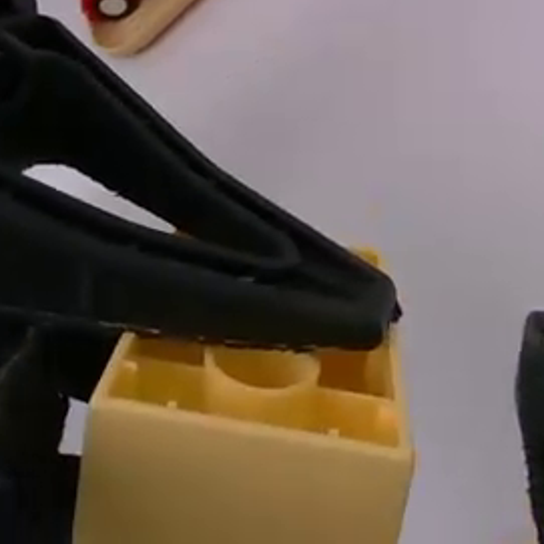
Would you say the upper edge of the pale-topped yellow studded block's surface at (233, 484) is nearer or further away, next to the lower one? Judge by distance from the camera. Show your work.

Normal (right, down, forward): (-0.03, 0.48, -0.88)
Result: nearer

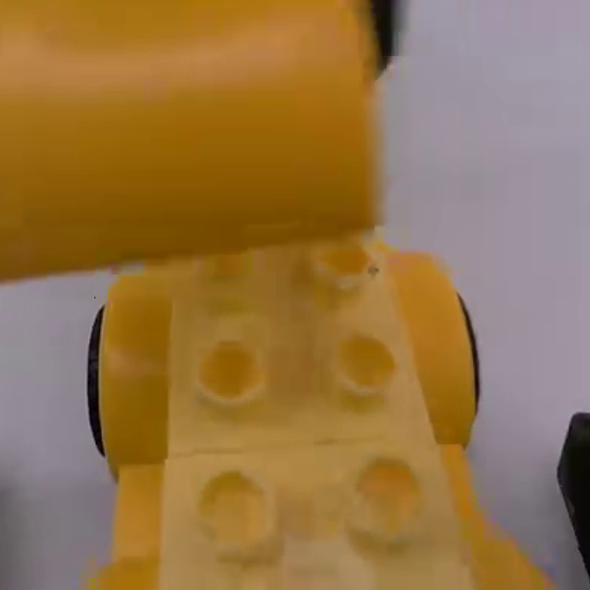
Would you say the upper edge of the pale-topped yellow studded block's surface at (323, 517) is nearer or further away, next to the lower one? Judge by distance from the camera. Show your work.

Normal (right, down, forward): (0.03, -0.51, -0.86)
Result: further away

